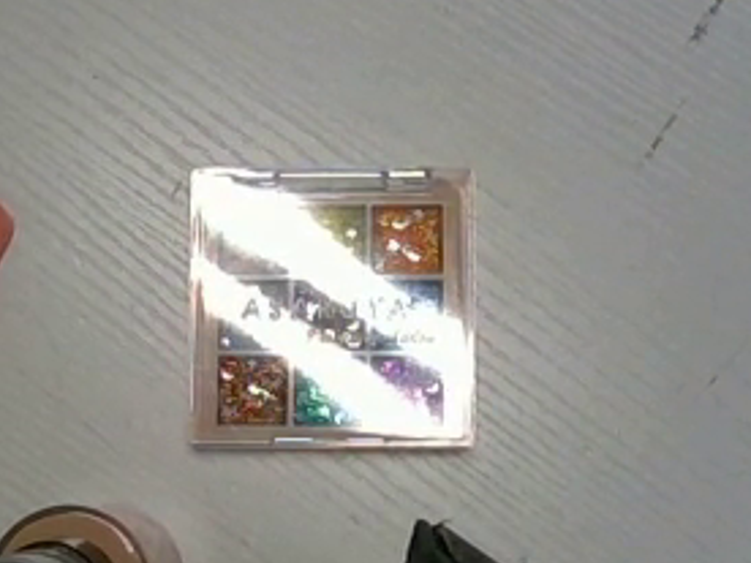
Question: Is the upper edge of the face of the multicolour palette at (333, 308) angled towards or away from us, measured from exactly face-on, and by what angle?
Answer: Away from us by 9°.

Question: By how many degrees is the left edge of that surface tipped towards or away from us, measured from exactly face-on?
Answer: Towards us by 1°.

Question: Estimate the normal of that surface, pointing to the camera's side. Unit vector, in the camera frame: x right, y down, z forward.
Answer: x=0.05, y=-0.18, z=-0.98

